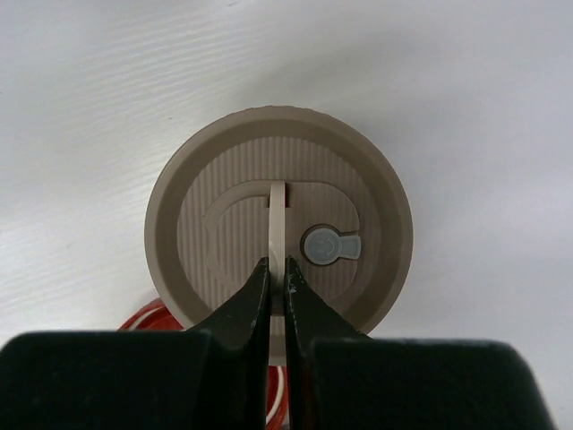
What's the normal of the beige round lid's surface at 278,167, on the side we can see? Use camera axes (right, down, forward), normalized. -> (-0.07, 0.14, -0.99)
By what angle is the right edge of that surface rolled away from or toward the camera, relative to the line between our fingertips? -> 5 degrees toward
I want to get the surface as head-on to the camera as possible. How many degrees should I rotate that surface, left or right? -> turn it 5 degrees right
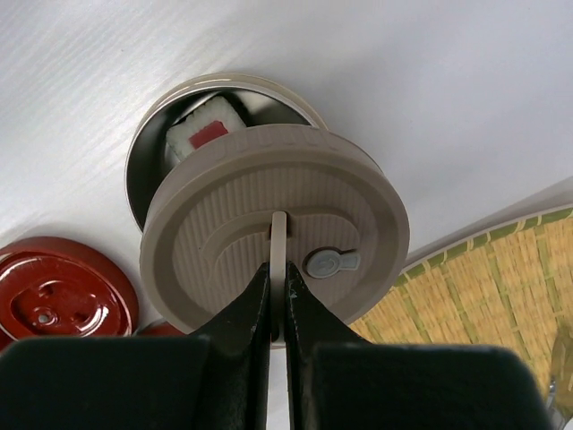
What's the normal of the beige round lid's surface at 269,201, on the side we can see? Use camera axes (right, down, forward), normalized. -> (0.09, 0.53, -0.85)
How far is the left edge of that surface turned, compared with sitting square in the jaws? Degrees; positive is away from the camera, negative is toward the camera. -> -5
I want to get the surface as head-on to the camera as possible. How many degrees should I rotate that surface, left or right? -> turn it 3 degrees left
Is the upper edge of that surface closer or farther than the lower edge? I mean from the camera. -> closer
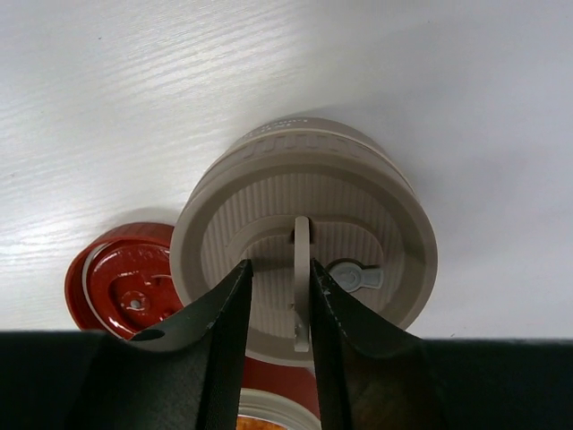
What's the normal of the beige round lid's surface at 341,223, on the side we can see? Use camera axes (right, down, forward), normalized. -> (-0.08, 0.44, -0.89)
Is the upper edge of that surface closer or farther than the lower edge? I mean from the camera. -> closer
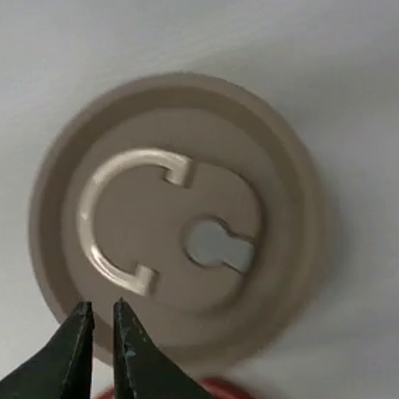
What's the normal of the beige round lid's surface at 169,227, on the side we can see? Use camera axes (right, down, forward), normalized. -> (-0.26, -0.15, -0.95)
